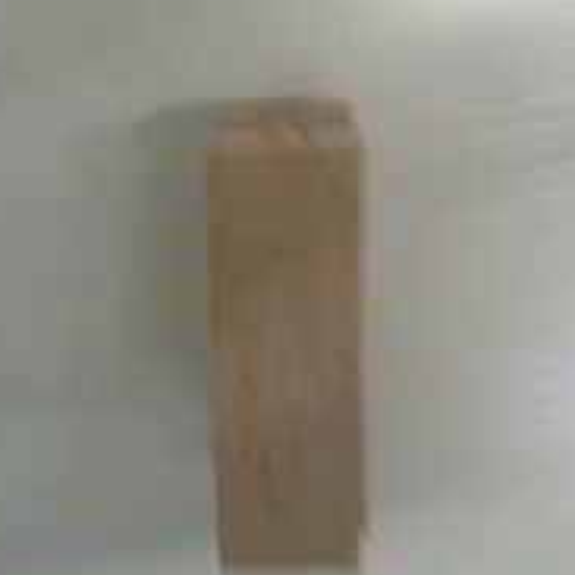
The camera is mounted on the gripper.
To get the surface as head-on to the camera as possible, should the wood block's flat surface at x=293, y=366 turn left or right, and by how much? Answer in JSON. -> {"turn": "none", "degrees": 0}
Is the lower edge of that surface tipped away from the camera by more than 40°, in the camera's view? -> nope
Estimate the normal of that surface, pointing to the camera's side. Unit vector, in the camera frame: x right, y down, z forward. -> (0.00, 0.24, -0.97)
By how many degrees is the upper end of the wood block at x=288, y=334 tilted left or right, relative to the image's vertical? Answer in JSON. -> {"direction": "left", "degrees": 2}
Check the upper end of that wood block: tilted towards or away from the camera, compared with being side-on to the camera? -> towards
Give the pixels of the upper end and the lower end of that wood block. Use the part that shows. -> x=278, y=101 and x=298, y=568
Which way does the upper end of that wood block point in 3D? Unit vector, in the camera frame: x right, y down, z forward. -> (-0.04, -0.97, -0.24)
